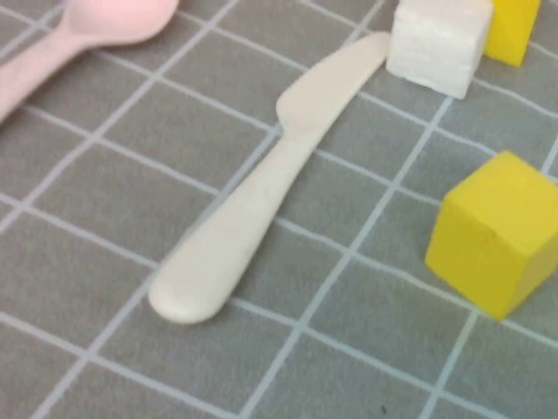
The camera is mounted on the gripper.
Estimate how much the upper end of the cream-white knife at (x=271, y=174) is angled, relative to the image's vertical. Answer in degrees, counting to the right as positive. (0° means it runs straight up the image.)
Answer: 33
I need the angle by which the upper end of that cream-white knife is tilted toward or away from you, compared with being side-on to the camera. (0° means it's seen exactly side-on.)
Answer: 48 deg away
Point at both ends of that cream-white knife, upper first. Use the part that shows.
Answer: (x=370, y=19) and (x=174, y=324)
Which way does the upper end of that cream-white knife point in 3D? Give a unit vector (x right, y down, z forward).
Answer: x=0.37, y=-0.61, z=0.70
